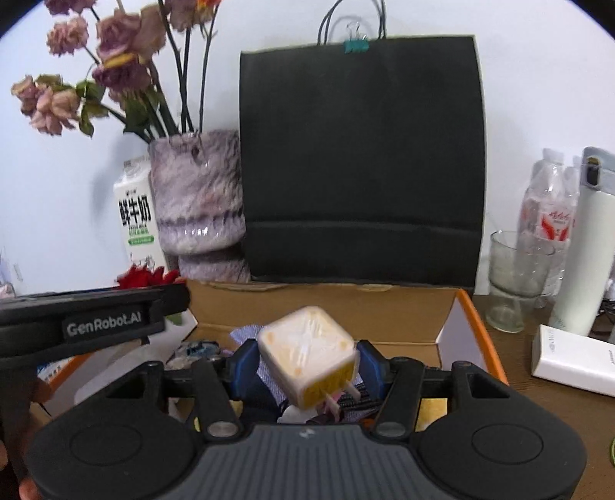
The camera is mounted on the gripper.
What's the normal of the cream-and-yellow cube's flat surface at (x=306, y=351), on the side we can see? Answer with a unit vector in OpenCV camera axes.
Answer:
x=-0.06, y=-0.81, z=-0.59
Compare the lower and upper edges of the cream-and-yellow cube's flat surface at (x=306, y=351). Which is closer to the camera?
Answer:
Lower.
